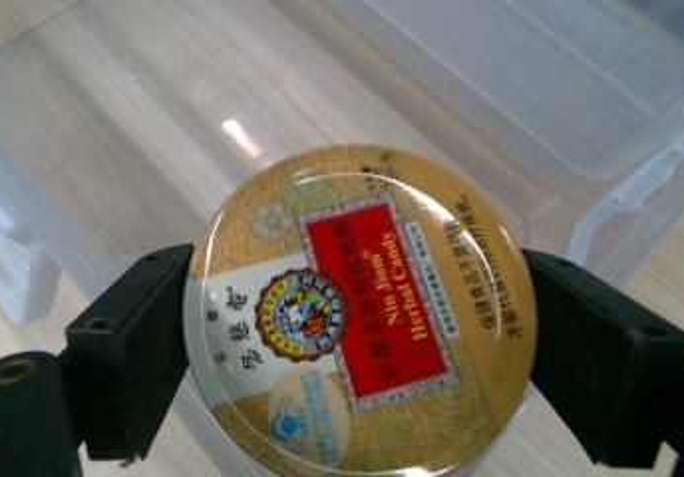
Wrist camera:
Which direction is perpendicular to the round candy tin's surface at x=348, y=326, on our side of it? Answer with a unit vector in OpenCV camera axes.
x=0.05, y=-0.28, z=-0.96
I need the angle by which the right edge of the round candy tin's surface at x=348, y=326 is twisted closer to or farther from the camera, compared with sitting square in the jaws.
Closer by 2°
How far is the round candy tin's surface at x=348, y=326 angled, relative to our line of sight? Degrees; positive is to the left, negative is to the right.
-4
